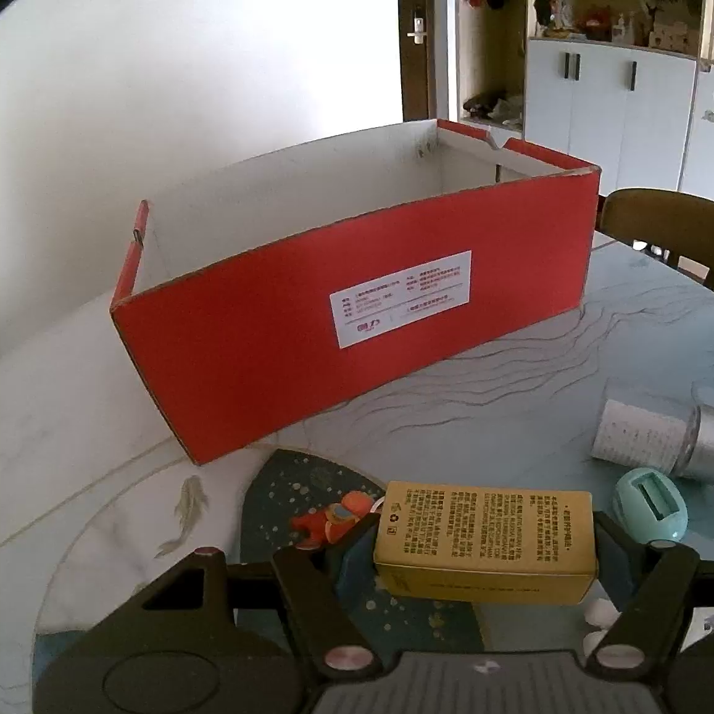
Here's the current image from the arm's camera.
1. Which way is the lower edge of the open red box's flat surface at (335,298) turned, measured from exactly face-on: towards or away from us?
Away.
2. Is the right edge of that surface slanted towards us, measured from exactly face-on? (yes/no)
No.
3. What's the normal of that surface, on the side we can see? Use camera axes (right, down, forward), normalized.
x=0.37, y=0.58, z=-0.73
